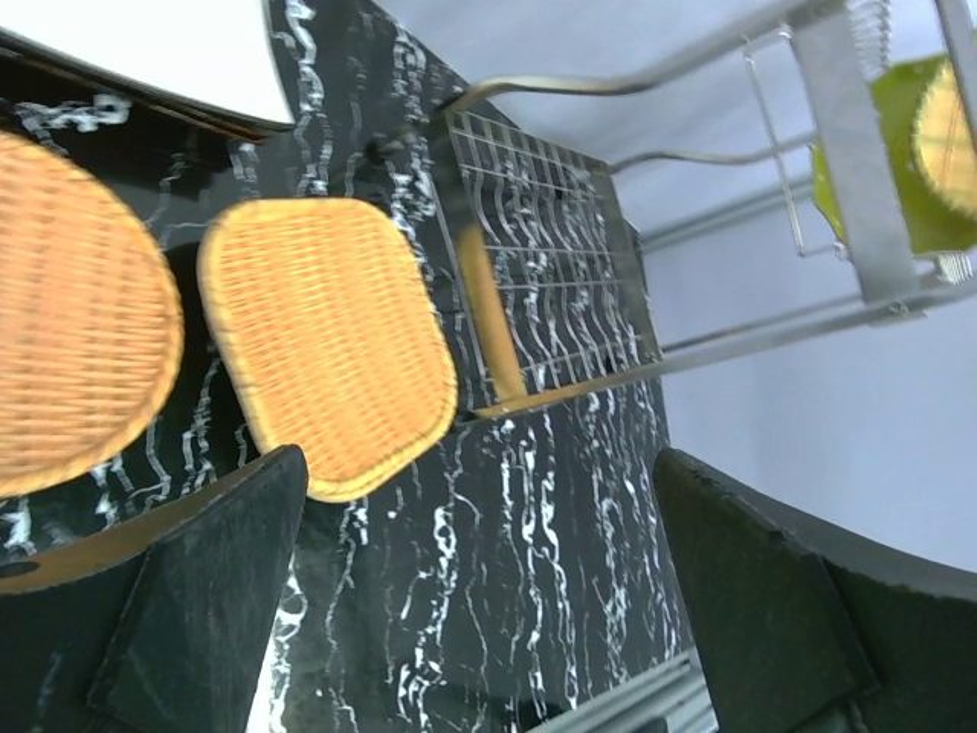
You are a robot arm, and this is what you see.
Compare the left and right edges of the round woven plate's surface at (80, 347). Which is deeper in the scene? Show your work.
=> Normal (right, down, forward): (0.77, -0.27, -0.58)
Result: the right edge
